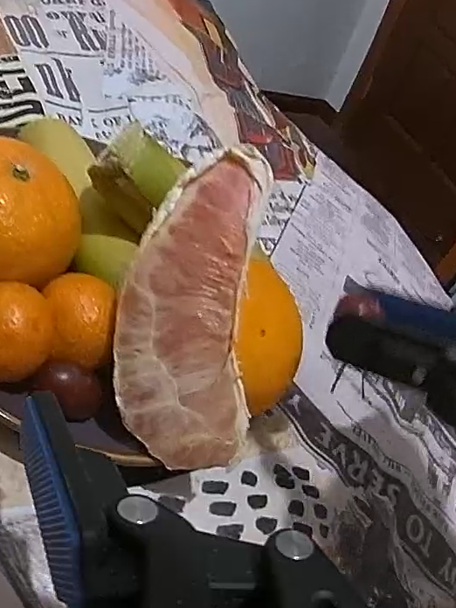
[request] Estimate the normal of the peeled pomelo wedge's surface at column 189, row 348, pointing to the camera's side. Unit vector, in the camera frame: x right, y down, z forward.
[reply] x=0.10, y=0.01, z=-0.99
